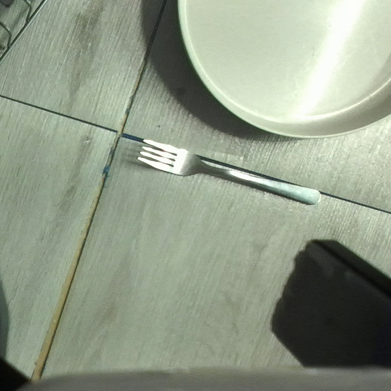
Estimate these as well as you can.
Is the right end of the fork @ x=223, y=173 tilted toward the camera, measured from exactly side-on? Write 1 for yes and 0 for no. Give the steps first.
Ends: right x=320, y=198; left x=139, y=150
Axis, left to right (right, down, forward): [0.87, 0.28, 0.40]
Result: 0
